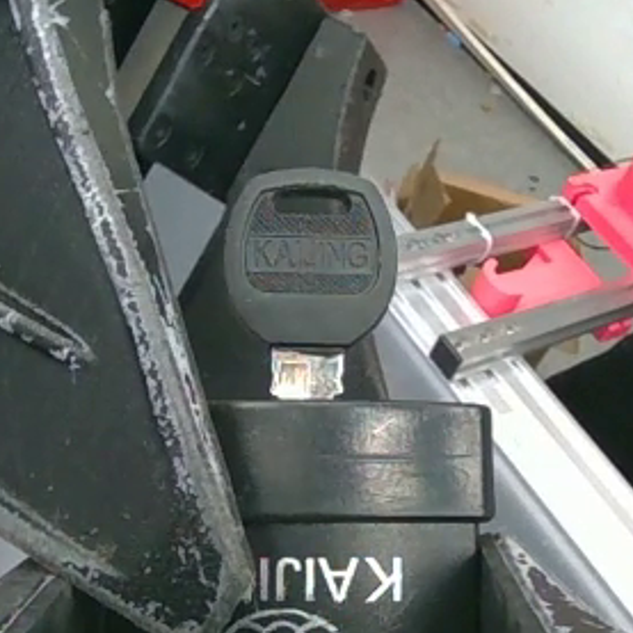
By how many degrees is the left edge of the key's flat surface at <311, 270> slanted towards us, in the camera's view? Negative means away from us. -3
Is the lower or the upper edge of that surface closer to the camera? lower
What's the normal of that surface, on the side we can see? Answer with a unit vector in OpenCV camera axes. [-0.05, -0.21, -0.98]
